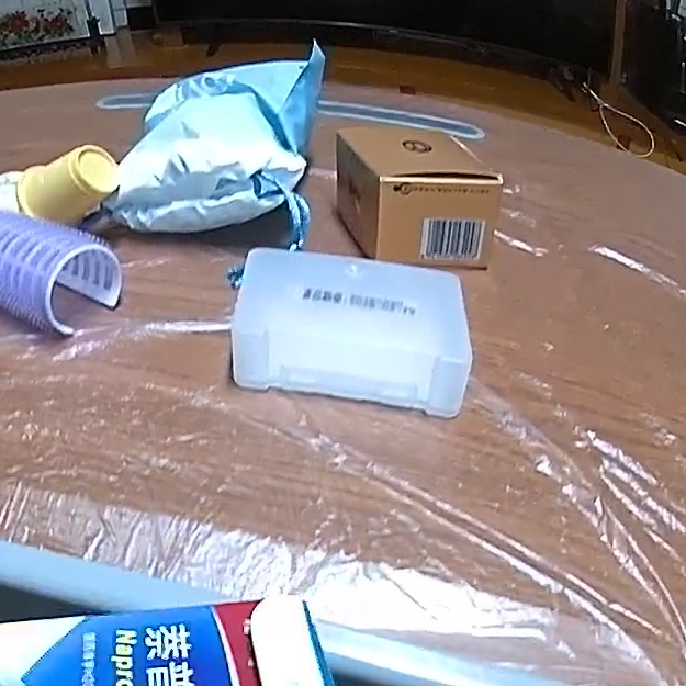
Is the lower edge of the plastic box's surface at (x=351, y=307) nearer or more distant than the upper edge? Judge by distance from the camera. nearer
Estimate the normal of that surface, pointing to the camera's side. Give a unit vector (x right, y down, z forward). (0.08, -0.75, -0.65)
